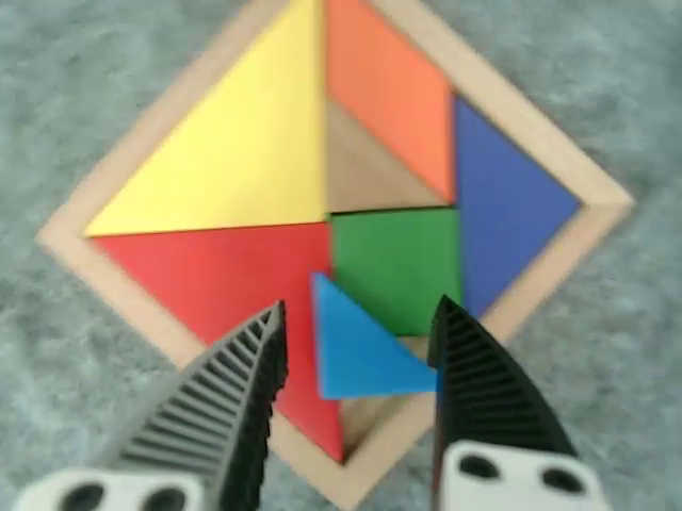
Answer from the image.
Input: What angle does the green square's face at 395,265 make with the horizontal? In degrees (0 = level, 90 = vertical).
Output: 3°.
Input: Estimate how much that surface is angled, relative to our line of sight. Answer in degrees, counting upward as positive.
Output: -7
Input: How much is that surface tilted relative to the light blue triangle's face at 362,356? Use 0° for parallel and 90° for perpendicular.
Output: 2°.
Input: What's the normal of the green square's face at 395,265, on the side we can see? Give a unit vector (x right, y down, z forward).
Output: [0.01, 0.10, -1.00]
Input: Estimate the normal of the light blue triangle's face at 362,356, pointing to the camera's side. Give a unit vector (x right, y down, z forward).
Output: [0.01, 0.06, -1.00]
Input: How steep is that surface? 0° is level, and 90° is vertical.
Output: 2°.
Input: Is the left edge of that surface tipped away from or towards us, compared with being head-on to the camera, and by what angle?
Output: Towards us by 3°.
